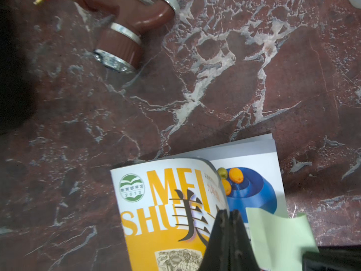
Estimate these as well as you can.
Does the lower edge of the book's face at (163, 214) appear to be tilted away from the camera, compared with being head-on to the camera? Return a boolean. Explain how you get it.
Normal (right, down, forward): [-0.44, 0.18, -0.88]
Result: True
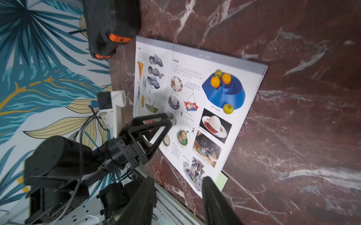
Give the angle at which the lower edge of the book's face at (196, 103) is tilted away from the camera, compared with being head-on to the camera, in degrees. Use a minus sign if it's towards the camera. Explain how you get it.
Normal (right, down, forward): [-0.72, 0.17, -0.67]
Result: 9
